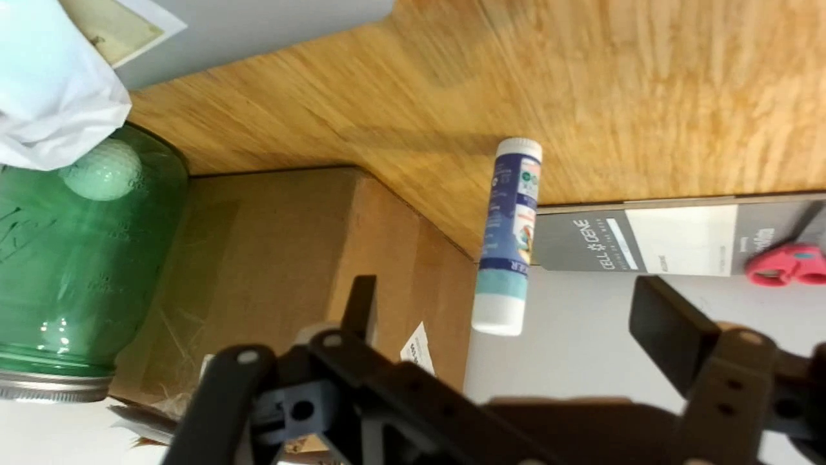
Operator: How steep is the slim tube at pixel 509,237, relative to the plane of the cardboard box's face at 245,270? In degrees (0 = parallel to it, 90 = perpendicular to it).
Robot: 3°
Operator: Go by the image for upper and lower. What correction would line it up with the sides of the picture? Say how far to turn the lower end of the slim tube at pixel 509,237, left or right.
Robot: turn it right by 6°
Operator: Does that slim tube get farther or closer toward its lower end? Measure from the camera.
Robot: closer
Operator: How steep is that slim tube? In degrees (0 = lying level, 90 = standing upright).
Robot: 87°
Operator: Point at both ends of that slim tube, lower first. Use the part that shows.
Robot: 498,335 and 520,138
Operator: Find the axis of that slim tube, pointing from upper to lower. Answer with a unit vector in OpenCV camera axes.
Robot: x=-0.16, y=0.95, z=-0.28
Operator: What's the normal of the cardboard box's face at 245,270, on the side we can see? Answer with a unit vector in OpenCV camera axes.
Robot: x=-0.45, y=-0.36, z=-0.82
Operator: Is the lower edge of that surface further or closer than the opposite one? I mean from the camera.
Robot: closer
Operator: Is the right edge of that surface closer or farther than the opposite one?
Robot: closer
